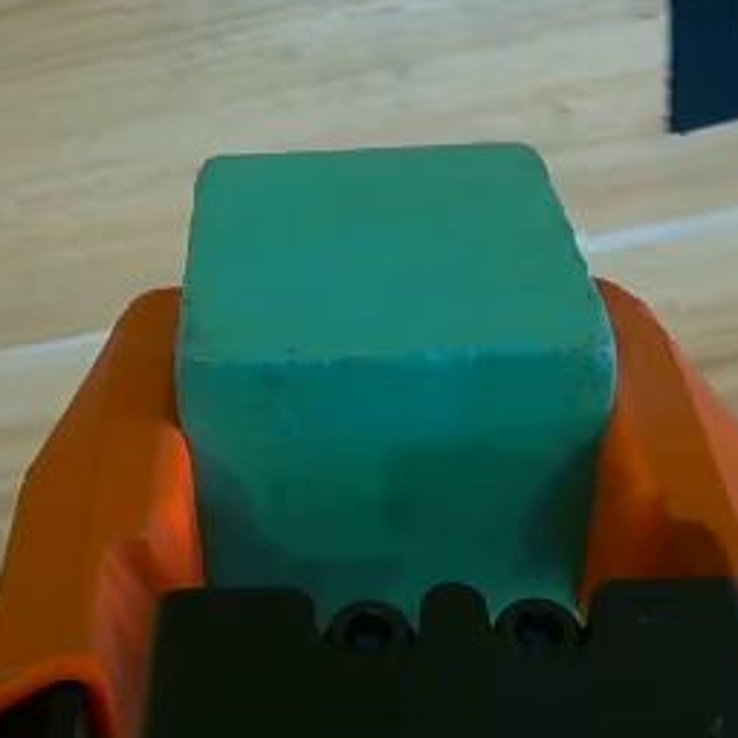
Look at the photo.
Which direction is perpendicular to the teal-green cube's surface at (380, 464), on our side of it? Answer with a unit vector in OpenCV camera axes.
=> (0.04, 0.58, -0.81)
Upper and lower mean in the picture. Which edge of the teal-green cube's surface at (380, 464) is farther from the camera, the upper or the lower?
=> The lower edge
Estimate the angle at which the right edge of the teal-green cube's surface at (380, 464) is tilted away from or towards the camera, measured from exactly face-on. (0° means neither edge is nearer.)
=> Away from the camera by 4°
